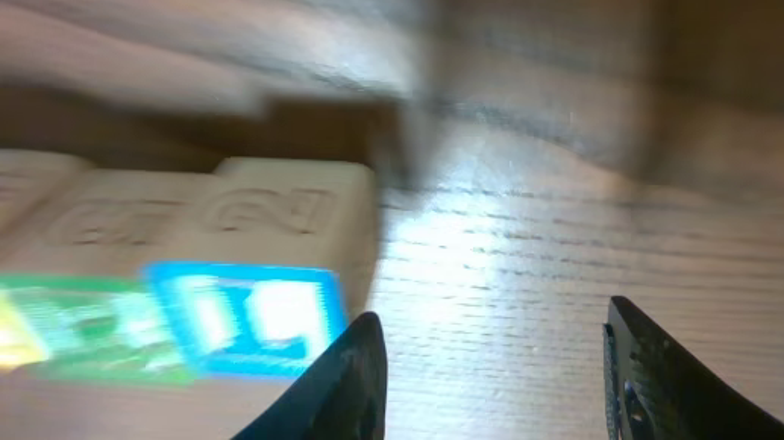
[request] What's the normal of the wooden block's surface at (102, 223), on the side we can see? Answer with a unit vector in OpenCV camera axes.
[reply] [-0.08, -0.72, -0.69]
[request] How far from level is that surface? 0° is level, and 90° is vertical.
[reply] 86 degrees
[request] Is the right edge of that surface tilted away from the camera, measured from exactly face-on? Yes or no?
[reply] no
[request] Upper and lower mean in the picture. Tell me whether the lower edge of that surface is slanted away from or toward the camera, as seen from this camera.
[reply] toward the camera
